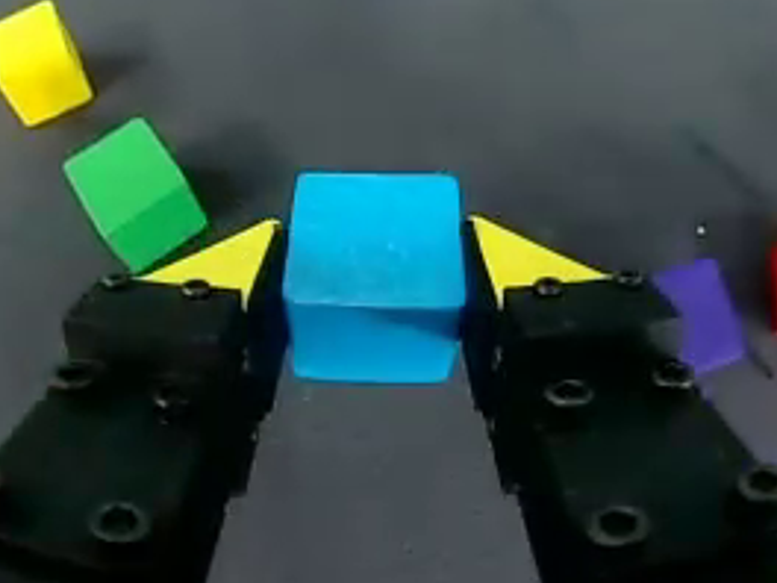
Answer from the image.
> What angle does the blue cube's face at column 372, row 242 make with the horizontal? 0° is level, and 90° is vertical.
16 degrees
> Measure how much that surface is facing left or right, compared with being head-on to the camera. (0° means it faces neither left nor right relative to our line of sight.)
0 degrees
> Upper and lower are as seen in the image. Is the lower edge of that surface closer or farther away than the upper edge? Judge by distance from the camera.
Closer
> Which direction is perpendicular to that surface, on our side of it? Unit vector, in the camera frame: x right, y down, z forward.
(0.02, -0.56, -0.83)
